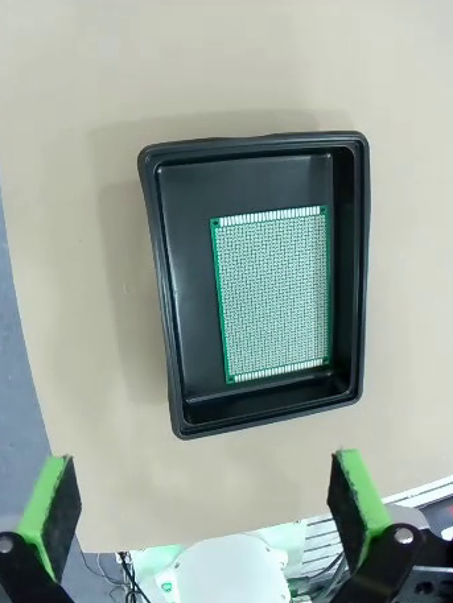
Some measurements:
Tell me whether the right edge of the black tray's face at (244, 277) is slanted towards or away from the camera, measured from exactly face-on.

Away from the camera

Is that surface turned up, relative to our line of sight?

Nope

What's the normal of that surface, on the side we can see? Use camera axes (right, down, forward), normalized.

[0.24, 0.34, -0.91]

